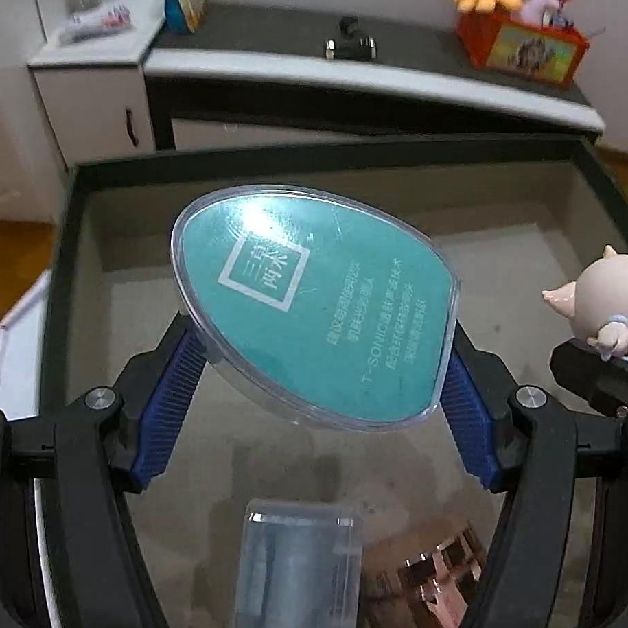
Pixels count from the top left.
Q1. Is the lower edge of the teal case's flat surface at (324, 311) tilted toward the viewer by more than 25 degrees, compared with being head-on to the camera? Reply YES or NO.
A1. NO

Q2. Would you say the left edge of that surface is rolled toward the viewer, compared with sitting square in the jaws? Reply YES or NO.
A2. YES

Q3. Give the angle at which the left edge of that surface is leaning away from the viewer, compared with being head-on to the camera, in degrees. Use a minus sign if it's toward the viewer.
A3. -19

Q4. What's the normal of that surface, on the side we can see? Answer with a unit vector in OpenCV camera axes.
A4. x=0.30, y=-0.25, z=-0.92

